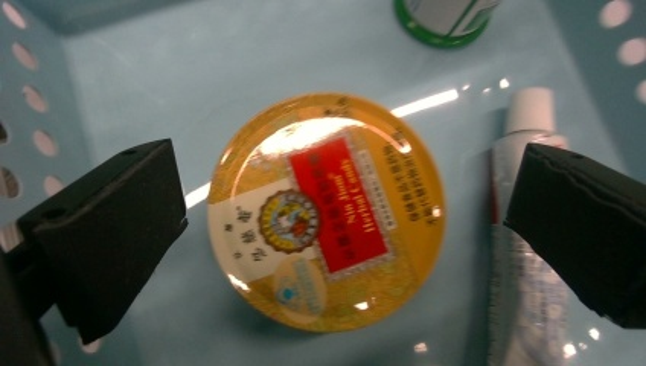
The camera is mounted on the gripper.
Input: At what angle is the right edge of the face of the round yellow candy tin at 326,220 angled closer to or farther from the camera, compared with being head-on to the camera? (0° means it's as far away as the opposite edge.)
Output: farther by 2 degrees
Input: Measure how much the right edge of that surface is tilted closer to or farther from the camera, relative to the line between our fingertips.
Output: farther by 2 degrees
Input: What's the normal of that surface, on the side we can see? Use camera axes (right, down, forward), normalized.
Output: x=0.03, y=-0.12, z=-0.99
